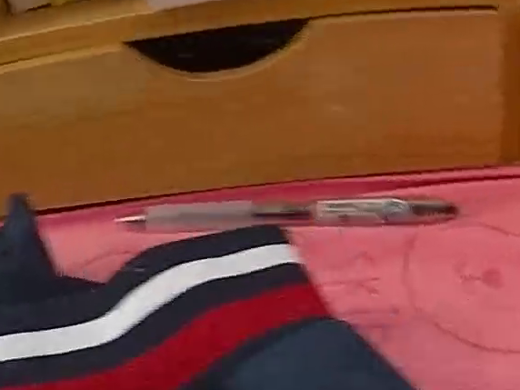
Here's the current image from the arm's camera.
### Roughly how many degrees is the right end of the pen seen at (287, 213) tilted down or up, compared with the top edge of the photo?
up by 2 degrees

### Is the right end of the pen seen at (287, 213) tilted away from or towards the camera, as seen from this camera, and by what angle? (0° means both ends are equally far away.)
towards by 9 degrees

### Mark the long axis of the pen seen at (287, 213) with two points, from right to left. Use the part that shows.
(457, 210) and (117, 219)

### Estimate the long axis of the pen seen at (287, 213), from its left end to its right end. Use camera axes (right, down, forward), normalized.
x=0.98, y=-0.04, z=-0.18

